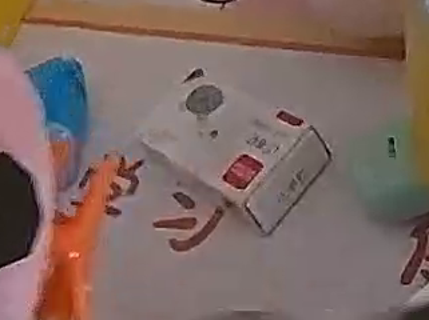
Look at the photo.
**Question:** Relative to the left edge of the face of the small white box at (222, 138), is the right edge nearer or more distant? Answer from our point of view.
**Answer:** nearer

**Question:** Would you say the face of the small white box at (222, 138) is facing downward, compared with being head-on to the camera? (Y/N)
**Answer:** N

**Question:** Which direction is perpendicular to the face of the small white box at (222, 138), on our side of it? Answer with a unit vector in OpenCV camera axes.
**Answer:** x=-0.45, y=-0.59, z=-0.67

